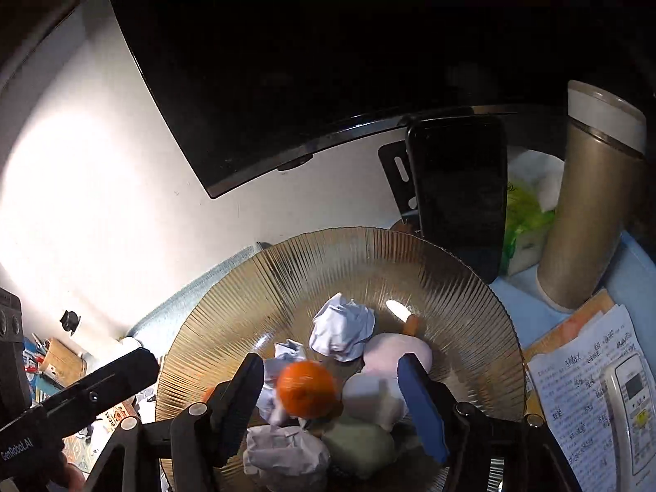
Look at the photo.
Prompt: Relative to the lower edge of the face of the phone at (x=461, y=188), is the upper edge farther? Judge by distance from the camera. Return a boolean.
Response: false

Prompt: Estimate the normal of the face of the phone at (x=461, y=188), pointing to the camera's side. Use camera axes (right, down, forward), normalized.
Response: x=-0.03, y=0.55, z=-0.84

